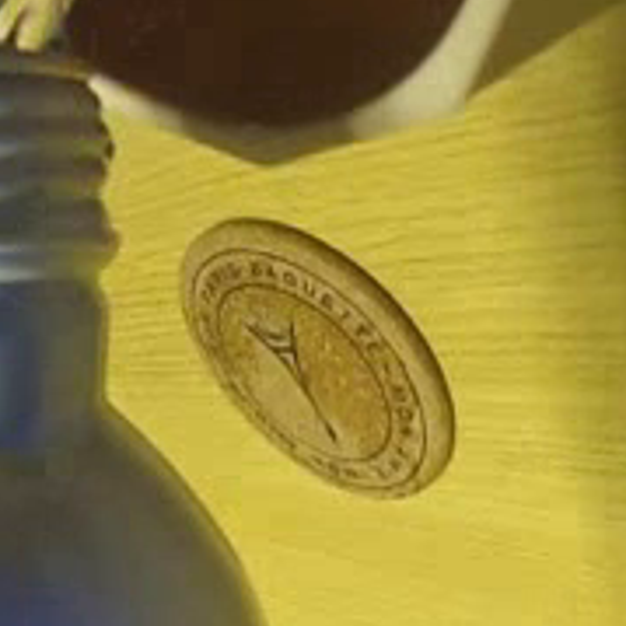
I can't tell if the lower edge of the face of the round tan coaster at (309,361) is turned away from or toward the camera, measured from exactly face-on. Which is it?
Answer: Away from the camera
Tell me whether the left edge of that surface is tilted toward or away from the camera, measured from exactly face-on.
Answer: Away from the camera
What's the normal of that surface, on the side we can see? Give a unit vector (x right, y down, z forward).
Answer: x=-0.63, y=0.53, z=-0.57
